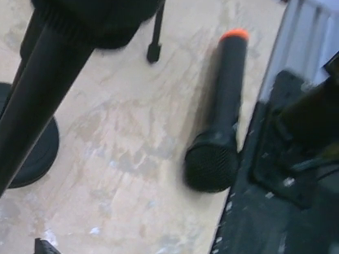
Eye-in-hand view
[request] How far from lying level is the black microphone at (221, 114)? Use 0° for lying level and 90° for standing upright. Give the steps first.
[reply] Ends: upper (238, 28); lower (206, 192)
Axis, lower to upper (right, down, forward): x=0.16, y=-0.65, z=0.74
Up: x=0.56, y=-0.52, z=-0.65
Result: 3°
